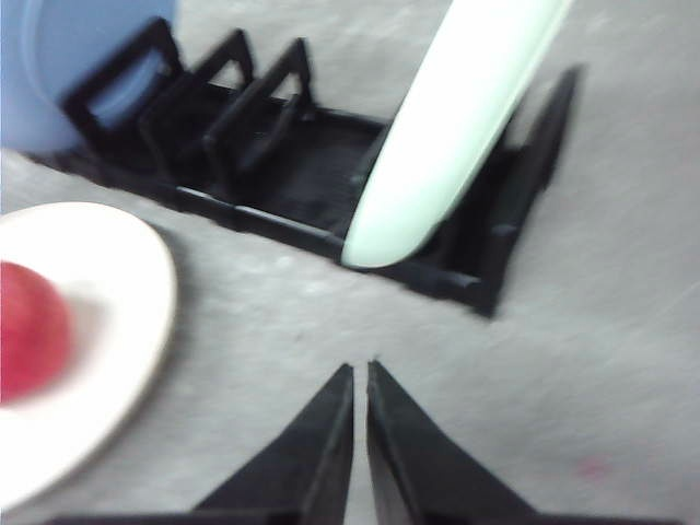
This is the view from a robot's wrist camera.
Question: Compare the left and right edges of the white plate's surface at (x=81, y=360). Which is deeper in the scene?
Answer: left

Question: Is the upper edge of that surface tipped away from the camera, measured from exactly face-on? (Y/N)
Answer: Y

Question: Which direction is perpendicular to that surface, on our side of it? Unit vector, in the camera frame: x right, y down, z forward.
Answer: (-0.15, -0.58, -0.80)

